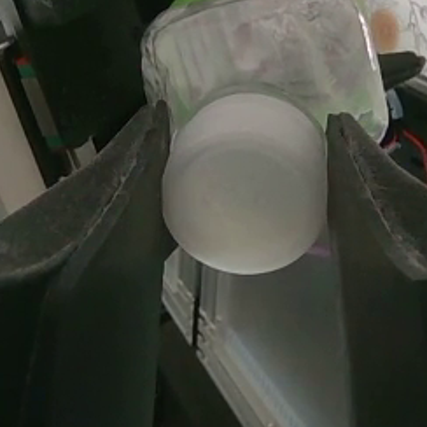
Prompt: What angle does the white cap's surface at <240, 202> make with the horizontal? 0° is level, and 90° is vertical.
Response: 59°.

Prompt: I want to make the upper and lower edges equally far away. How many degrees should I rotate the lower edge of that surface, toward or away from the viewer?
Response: Turn it toward the viewer by 16°.

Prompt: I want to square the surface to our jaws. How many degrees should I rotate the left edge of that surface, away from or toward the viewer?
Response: Turn it toward the viewer by 1°.

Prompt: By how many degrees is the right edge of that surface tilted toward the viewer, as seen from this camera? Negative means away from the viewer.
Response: 3

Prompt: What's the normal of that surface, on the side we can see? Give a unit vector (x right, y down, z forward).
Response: x=-0.08, y=0.29, z=-0.95

